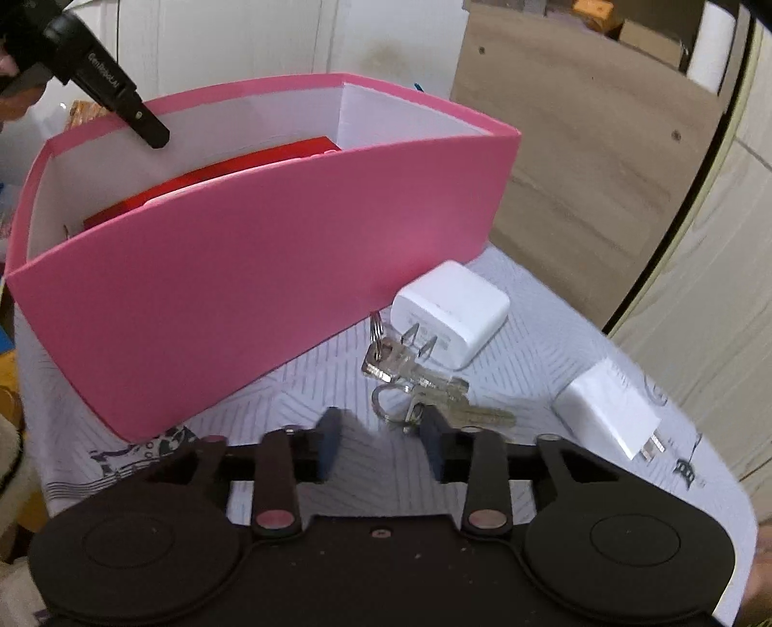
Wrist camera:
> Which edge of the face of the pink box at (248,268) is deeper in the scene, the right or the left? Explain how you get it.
Normal (right, down, forward): (0.68, 0.59, -0.43)
Result: the right edge
